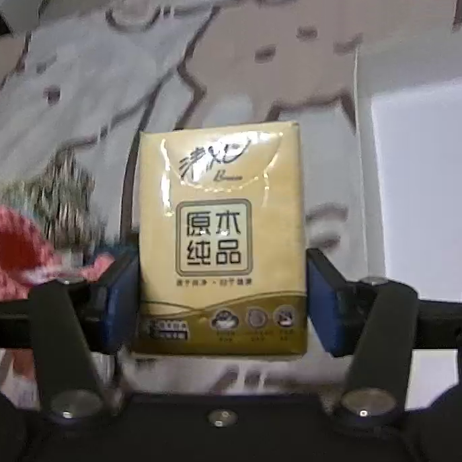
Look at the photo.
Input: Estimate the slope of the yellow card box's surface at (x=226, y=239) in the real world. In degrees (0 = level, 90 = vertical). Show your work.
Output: Normal (right, down, forward): [-0.17, -0.18, -0.97]
Up: [-0.35, -0.51, -0.79]
Result: 24 degrees
